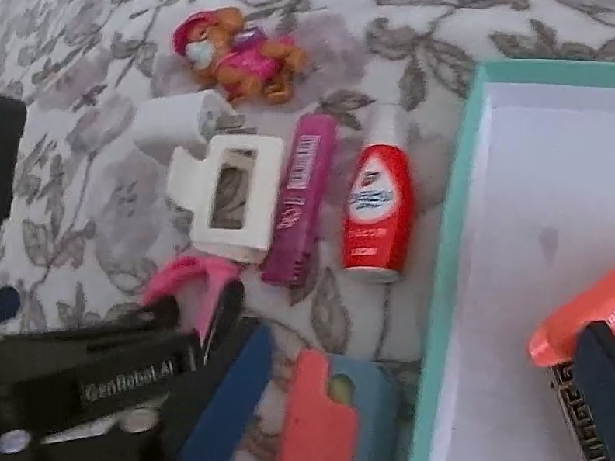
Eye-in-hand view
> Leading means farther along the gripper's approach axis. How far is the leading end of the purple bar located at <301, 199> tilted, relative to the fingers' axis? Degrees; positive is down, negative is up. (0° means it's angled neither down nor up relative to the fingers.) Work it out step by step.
Ends: upper <320, 111>; lower <285, 288>
Axis, lower to upper (right, down, forward): [0.18, -0.95, 0.26]
Fingers: [0.22, -0.33, 0.92]
Result: -54
